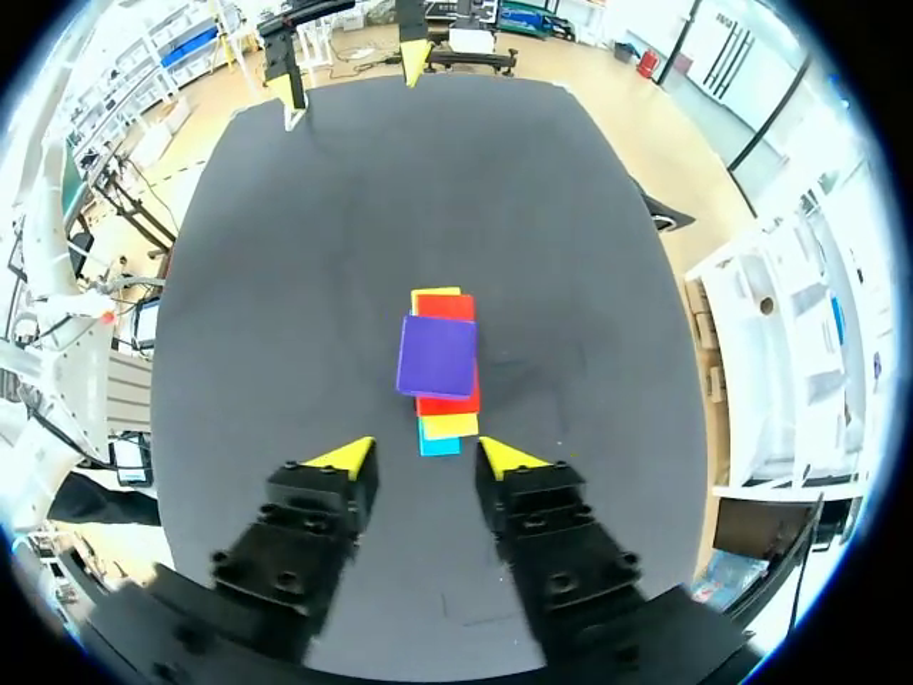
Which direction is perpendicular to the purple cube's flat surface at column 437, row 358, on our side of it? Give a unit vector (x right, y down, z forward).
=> (0.14, -0.27, -0.95)
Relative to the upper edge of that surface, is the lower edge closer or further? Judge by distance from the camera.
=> closer
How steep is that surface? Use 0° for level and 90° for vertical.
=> 3 degrees
